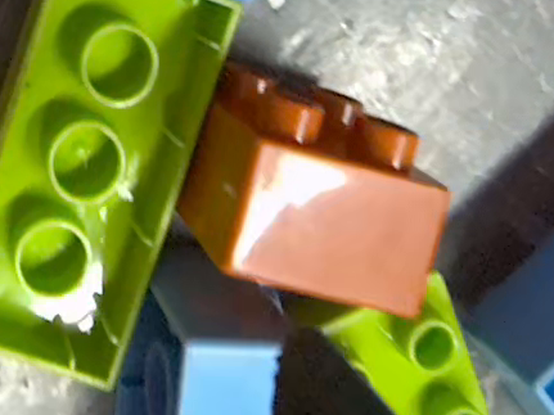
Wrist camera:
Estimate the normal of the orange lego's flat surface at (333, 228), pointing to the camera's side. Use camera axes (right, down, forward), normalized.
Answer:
[0.39, 0.35, -0.85]
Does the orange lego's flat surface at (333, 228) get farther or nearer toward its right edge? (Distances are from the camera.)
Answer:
farther
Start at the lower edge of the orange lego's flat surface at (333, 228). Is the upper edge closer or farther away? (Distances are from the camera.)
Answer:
closer
